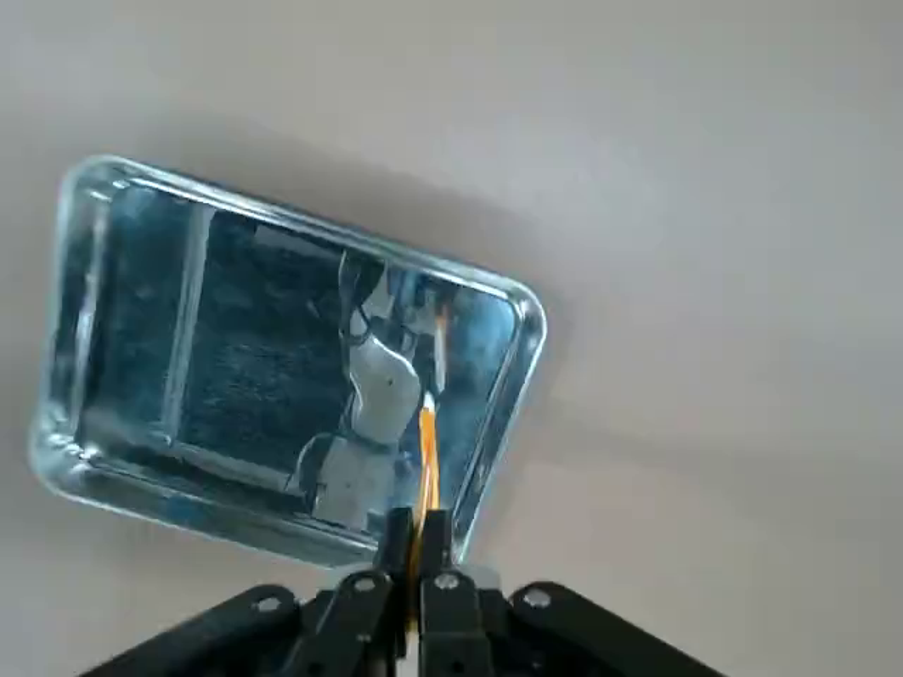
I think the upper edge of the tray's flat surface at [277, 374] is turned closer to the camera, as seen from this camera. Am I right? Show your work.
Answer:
Normal (right, down, forward): (-0.01, 0.25, -0.97)
Result: Yes
